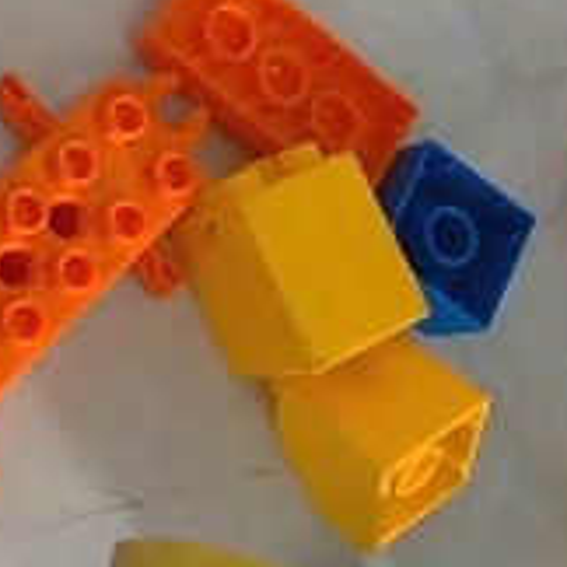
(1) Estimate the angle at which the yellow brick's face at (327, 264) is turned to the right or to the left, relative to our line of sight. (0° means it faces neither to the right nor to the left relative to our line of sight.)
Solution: 35 deg to the right
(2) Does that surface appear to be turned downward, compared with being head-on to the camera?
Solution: No
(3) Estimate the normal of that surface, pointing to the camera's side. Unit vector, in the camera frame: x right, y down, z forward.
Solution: [0.55, -0.13, -0.82]
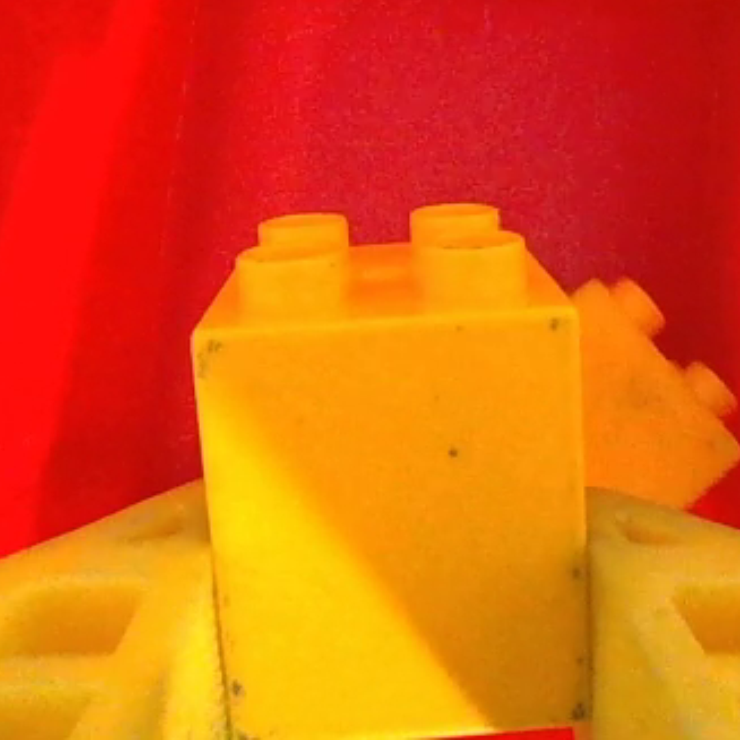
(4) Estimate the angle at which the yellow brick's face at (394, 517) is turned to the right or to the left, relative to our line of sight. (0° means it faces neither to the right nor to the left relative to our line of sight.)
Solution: 3 deg to the right
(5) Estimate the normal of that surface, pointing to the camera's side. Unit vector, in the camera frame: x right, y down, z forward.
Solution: [0.02, 0.29, -0.96]
